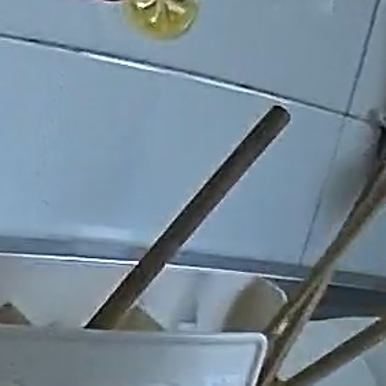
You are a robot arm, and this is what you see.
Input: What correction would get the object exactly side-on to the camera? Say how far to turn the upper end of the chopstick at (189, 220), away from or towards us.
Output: Turn it towards us by 1°.
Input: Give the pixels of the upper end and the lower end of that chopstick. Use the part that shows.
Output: (285, 108) and (92, 333)
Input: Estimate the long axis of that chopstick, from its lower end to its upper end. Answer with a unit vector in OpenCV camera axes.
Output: [0.65, -0.76, 0.04]
